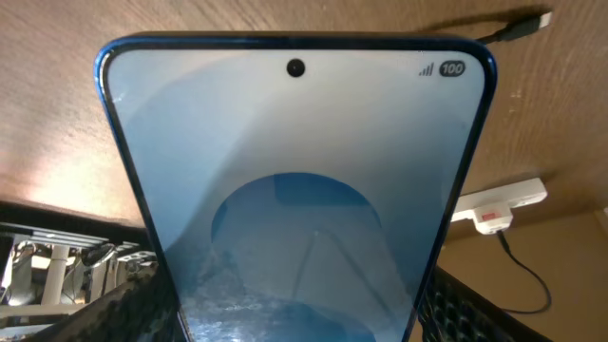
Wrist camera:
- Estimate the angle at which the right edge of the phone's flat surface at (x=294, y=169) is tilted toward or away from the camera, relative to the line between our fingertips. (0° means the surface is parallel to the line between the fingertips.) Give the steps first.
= Normal (right, down, forward): (0.01, 0.47, -0.88)
Line between the fingertips: (1.00, 0.01, 0.00)
Result: 1° away
